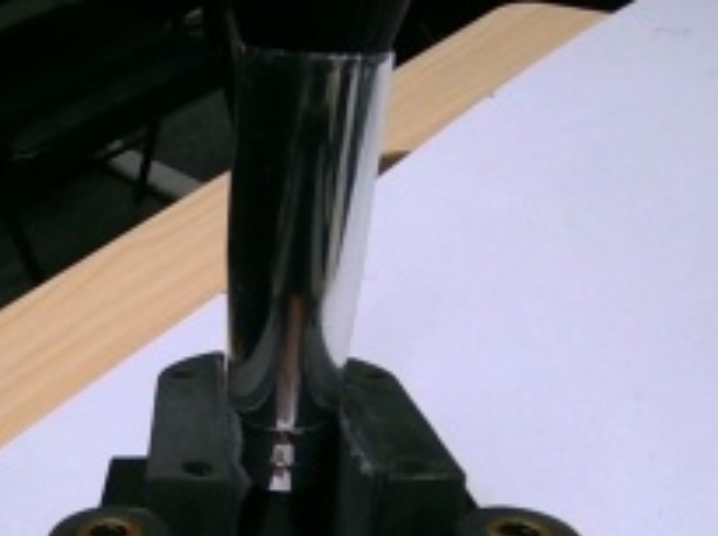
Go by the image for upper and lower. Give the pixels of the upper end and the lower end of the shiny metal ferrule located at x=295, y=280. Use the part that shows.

x=311, y=49 and x=281, y=489

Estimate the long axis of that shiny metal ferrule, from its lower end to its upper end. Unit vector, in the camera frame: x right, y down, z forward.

x=0.09, y=-0.94, z=-0.34

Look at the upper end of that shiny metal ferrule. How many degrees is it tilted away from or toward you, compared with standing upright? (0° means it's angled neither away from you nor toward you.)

away by 15°

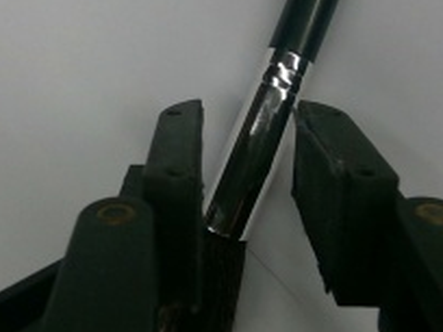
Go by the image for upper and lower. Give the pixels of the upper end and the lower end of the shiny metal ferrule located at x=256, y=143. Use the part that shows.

x=291, y=52 and x=220, y=235

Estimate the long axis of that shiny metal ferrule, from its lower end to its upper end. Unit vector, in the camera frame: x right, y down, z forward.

x=0.36, y=-0.93, z=-0.08

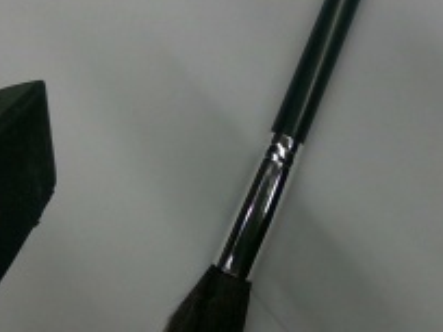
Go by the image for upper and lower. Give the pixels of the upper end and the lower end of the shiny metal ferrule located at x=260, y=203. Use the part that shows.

x=287, y=136 and x=231, y=275

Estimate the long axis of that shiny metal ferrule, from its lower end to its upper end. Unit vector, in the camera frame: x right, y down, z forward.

x=0.40, y=-0.91, z=0.10

